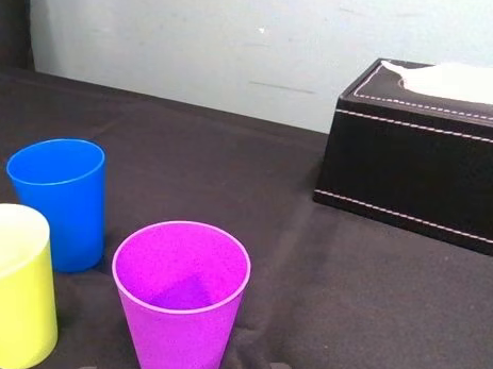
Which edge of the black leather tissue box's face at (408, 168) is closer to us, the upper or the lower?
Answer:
Upper.
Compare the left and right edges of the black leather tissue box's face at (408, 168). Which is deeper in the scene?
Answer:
Left.
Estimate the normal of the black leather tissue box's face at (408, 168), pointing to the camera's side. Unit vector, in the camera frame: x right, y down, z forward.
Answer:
(-0.44, 0.43, -0.79)
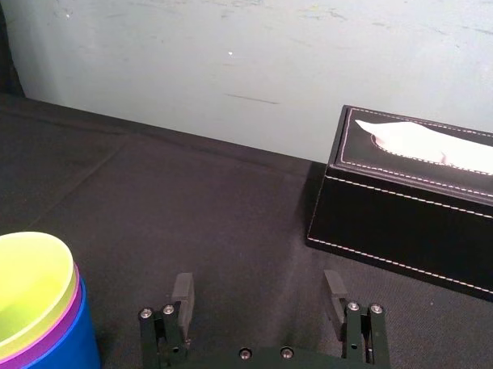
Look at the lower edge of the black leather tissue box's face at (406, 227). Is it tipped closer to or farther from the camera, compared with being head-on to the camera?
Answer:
Farther.
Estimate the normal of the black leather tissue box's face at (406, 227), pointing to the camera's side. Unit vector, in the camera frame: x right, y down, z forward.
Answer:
(-0.33, 0.58, -0.74)
